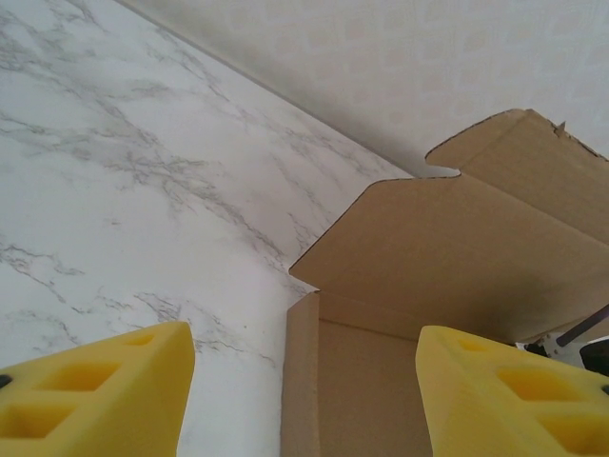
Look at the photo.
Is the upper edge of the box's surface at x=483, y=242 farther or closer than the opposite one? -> closer
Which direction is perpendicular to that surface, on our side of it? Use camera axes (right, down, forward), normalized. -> [0.02, 0.80, -0.60]
